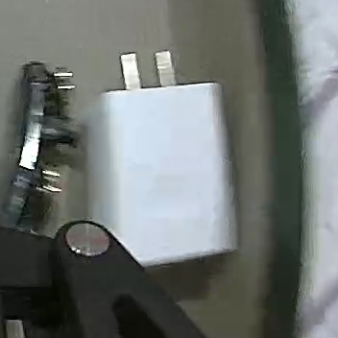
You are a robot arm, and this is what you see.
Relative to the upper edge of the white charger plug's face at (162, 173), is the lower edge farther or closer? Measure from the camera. closer
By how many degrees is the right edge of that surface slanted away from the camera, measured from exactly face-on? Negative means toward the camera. 22
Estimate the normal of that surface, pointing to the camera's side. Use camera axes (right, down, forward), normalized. x=0.37, y=-0.26, z=-0.89
